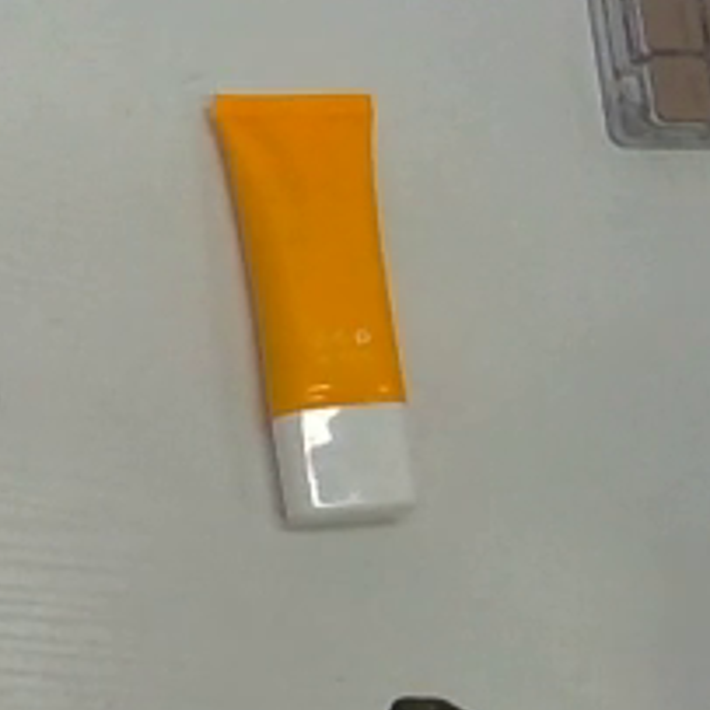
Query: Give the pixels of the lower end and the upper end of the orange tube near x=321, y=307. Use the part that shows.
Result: x=354, y=525 and x=286, y=80
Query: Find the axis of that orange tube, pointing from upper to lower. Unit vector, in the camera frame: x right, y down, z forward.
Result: [0.16, 0.94, -0.31]
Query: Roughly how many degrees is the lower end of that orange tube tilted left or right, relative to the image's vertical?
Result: 9° right.
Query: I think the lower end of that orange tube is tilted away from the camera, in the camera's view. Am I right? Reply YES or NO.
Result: NO
